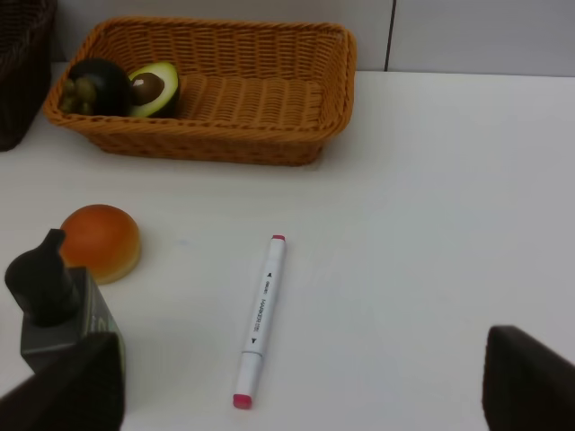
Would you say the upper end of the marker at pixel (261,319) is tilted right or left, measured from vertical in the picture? Right.
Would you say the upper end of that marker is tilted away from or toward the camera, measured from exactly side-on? Away from the camera.
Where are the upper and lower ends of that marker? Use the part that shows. (281,235) and (241,408)
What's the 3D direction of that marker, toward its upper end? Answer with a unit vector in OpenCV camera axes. [0.16, -0.70, 0.70]
